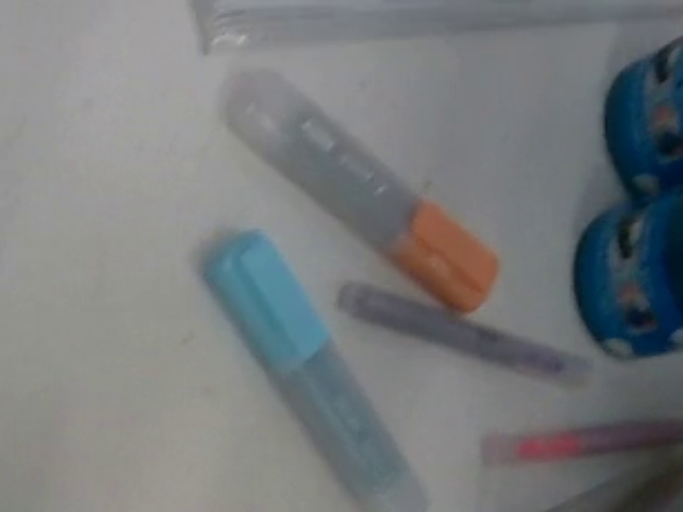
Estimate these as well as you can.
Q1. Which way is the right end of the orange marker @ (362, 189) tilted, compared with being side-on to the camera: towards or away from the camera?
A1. Away

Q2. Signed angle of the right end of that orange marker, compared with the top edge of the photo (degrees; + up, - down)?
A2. -40

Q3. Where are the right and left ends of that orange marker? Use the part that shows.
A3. (489, 295) and (232, 82)

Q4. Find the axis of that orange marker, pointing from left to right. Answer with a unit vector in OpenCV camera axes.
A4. x=0.75, y=0.60, z=0.26

